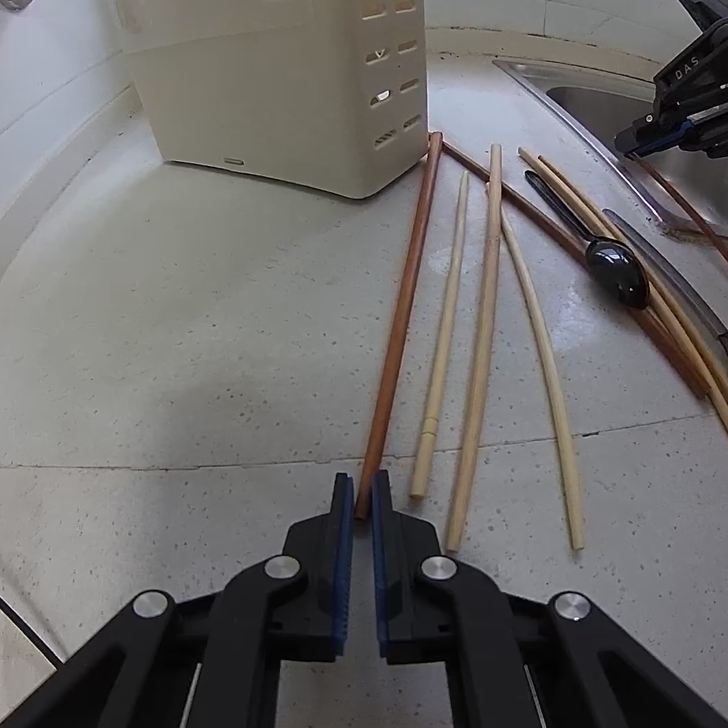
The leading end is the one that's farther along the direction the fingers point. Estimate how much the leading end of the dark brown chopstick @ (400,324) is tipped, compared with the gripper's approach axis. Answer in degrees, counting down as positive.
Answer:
-44
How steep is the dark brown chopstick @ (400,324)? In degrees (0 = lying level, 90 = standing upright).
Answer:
1 degree
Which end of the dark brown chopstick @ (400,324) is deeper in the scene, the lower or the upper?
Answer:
upper
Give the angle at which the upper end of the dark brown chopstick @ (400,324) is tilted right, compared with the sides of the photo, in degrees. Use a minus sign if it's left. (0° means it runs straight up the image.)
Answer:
11
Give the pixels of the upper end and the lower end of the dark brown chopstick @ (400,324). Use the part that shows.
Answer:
(437,131) and (360,517)
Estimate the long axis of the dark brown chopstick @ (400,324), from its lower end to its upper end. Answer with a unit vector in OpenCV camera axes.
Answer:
[0.20, -0.81, 0.54]
